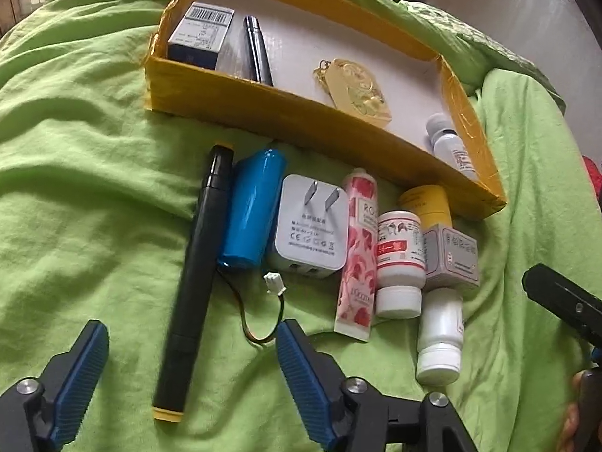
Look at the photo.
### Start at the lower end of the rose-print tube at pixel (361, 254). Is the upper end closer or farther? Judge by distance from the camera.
Farther.

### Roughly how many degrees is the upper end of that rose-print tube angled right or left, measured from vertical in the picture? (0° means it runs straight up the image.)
Right by 4°.

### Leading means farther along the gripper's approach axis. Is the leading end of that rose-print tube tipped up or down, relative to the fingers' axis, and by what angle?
Up by 62°.

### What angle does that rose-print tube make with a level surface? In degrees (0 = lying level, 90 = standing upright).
9°.

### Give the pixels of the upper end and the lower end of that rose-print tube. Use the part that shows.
(362, 169) and (351, 339)

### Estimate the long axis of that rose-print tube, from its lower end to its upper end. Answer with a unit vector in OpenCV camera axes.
x=0.11, y=-0.93, z=0.34

